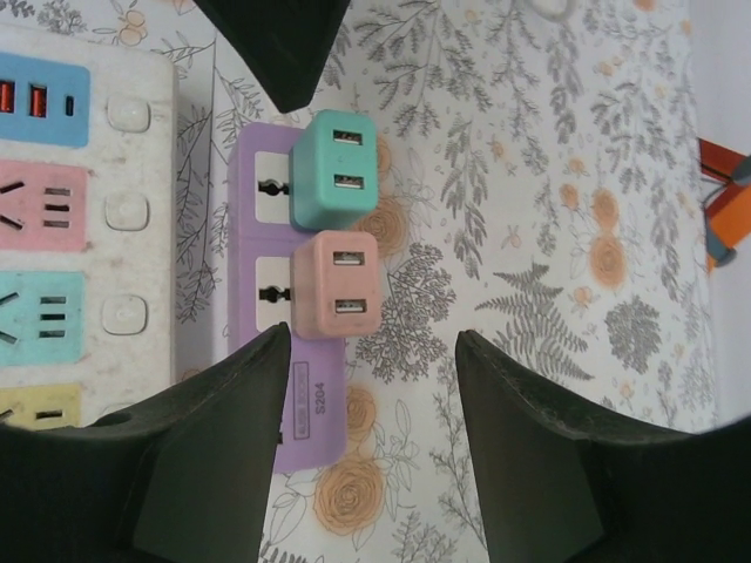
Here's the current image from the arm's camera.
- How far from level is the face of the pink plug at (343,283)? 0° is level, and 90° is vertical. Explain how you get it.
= Normal (right, down, forward): (0.40, -0.11, -0.91)
Up: (0.42, -0.12, -0.90)
Result: 2 degrees
